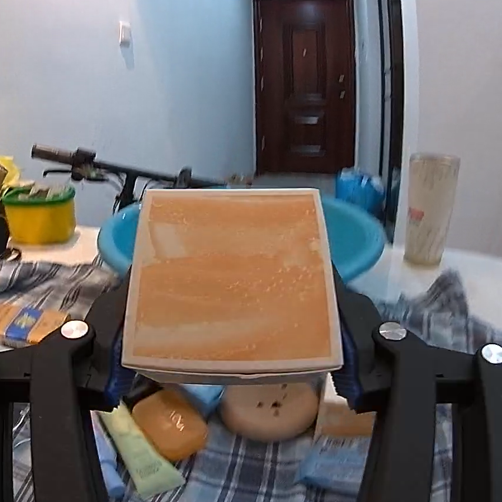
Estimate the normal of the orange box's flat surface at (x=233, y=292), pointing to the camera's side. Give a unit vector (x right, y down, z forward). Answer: [0.03, -0.40, -0.91]
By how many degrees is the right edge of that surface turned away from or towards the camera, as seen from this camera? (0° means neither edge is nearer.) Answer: 0°
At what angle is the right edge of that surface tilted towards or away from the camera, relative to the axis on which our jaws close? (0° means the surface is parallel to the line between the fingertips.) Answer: Towards by 1°
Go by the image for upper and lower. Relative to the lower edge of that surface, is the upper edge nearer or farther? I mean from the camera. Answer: Farther
